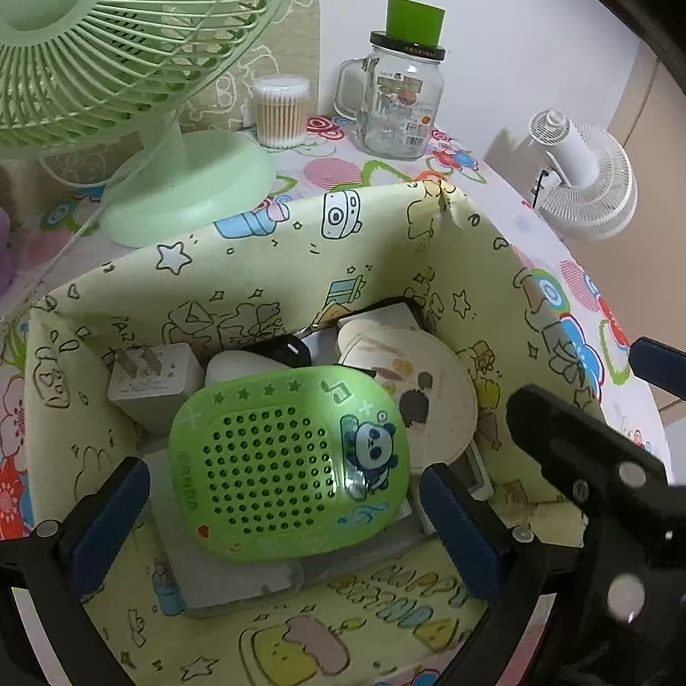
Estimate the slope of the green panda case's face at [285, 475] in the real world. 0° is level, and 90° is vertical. 15°
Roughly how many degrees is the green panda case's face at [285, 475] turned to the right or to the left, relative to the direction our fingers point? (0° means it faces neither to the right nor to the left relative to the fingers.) Left by 1°
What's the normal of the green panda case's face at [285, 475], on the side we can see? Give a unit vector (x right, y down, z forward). [0.18, -0.21, -0.96]
